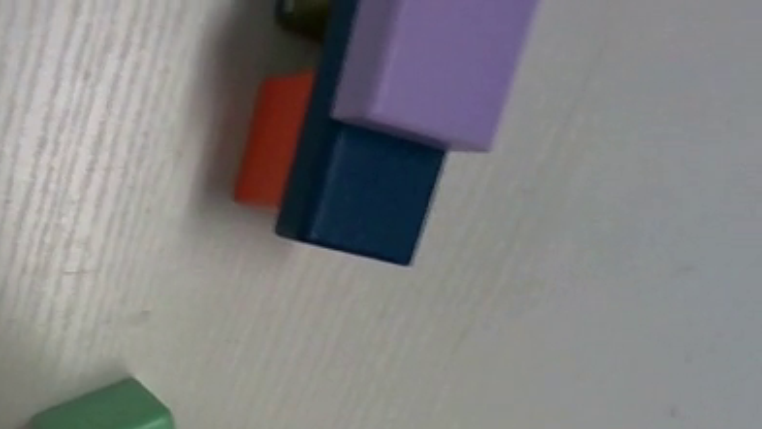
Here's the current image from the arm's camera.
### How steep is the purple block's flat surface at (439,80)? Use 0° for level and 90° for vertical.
4°.

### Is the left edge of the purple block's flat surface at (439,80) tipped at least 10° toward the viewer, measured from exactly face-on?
Yes.

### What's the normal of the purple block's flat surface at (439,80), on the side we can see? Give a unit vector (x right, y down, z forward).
(0.50, 0.14, -0.85)

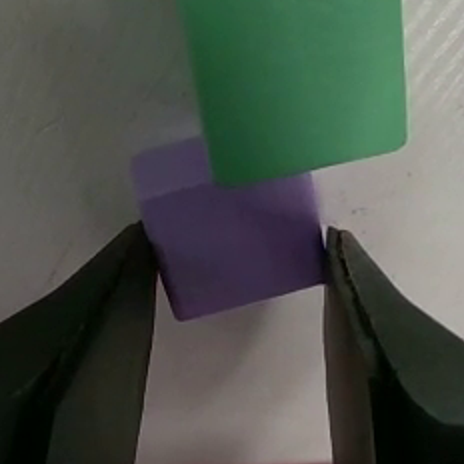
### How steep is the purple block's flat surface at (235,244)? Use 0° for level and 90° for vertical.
1°.

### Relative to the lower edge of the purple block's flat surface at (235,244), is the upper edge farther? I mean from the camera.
No.

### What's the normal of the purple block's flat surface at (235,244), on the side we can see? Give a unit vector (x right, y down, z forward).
(0.19, 0.60, -0.78)

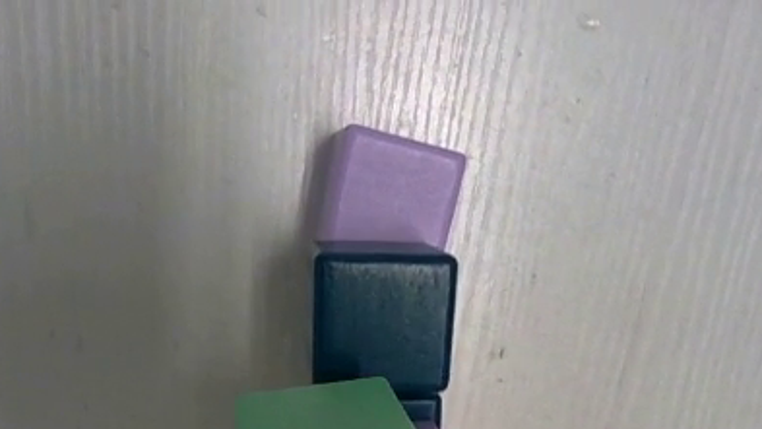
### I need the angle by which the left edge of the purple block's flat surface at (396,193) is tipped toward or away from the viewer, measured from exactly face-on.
Toward by 10°.

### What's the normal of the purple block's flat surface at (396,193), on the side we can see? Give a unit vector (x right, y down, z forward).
(0.15, 0.01, -0.99)

